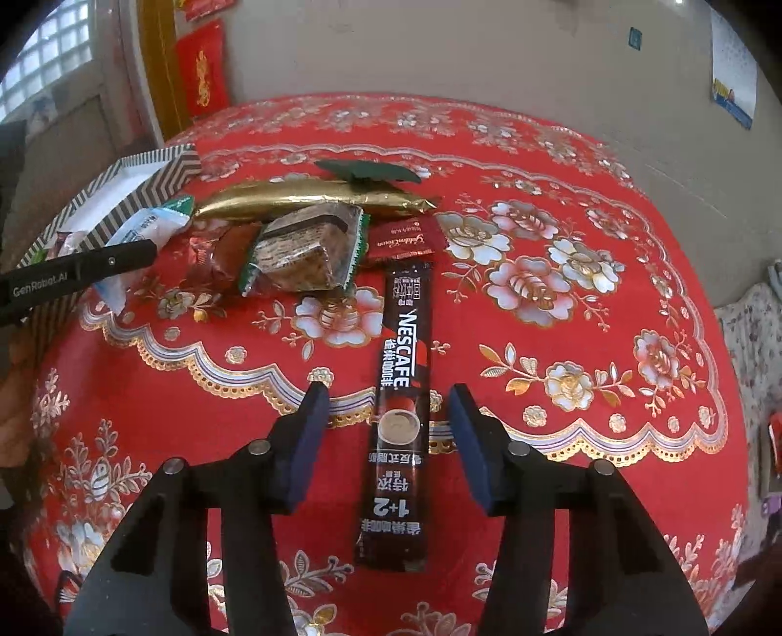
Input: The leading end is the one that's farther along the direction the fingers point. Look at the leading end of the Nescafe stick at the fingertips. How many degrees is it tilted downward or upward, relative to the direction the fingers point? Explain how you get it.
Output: Ends: upper (413, 260); lower (386, 571)
Axis, lower to upper (right, down, forward): (0.09, -0.79, 0.61)
Fingers: (-0.01, -0.25, 0.97)
Result: 38° up
